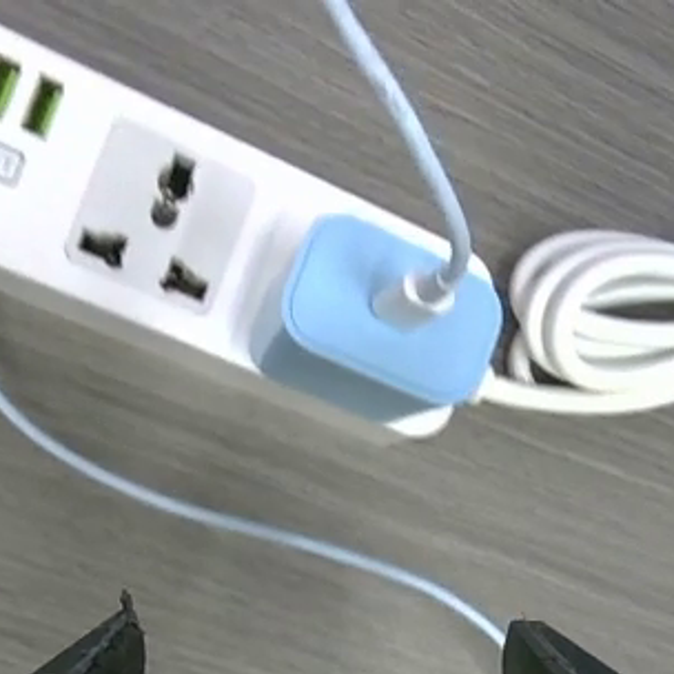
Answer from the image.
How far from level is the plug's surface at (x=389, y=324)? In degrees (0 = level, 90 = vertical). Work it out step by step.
Normal (right, down, forward): (0.28, -0.08, -0.96)
Up: (0.24, -0.17, -0.95)
Result: 6 deg.
